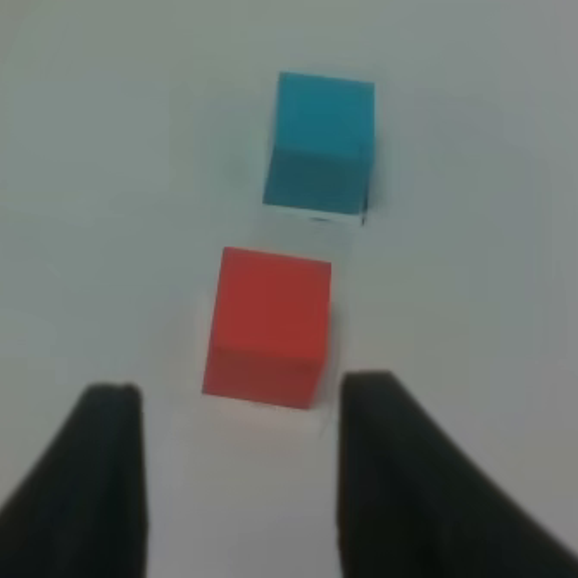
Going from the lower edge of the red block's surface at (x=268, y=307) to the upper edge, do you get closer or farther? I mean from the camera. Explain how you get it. Normal (right, down, forward): x=0.15, y=-0.46, z=-0.88
Result: farther
